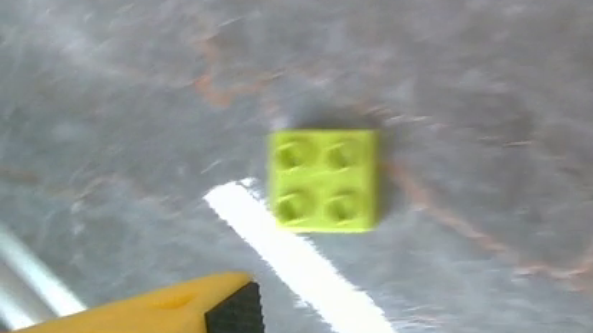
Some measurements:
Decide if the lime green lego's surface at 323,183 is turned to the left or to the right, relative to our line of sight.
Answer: to the left
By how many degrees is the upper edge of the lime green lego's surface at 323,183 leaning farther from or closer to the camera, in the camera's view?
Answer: 4 degrees closer to the camera
